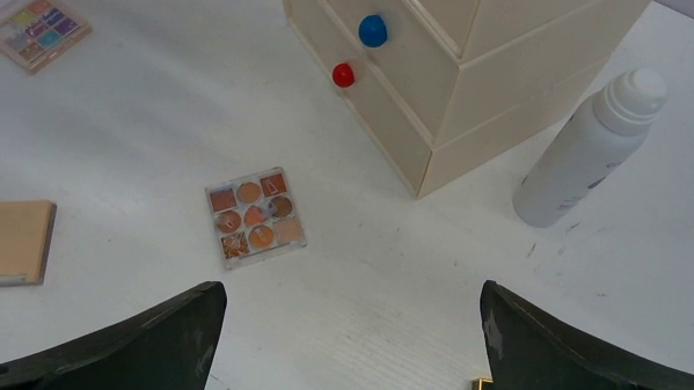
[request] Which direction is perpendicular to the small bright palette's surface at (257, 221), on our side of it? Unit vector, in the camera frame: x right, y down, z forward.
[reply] (-0.03, -0.44, -0.90)
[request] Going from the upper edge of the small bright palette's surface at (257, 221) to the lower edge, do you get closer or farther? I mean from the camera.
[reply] Closer.
